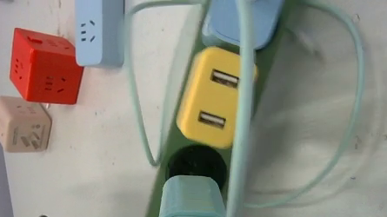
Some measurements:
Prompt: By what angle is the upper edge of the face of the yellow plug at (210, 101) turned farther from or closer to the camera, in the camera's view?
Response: 1 degree closer

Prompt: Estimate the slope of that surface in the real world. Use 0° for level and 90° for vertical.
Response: 46 degrees

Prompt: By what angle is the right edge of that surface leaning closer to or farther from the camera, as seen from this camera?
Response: 3 degrees farther

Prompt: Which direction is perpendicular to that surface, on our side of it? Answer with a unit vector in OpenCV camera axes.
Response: [0.01, 0.04, -1.00]

